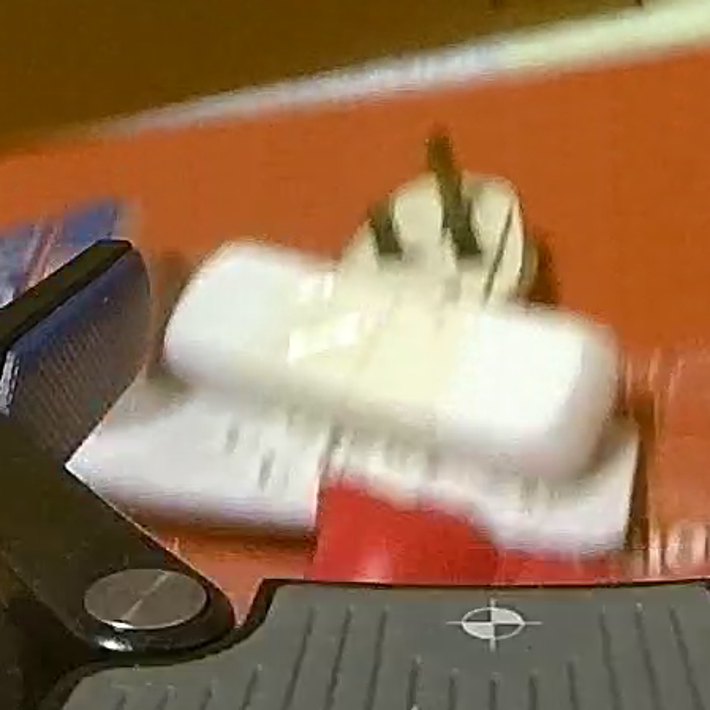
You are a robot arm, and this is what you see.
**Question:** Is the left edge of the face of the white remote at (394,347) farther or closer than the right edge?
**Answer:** farther

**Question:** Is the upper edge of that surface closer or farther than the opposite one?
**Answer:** farther

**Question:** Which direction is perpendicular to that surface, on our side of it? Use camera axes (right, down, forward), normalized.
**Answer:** x=-0.29, y=-0.56, z=-0.77

